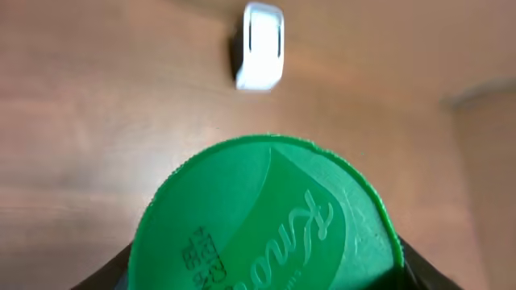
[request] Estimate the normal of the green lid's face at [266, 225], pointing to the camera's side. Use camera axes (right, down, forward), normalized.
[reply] (0.04, -0.33, -0.94)
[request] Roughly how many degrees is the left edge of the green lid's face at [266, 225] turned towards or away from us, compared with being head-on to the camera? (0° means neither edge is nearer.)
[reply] 4 degrees towards us.
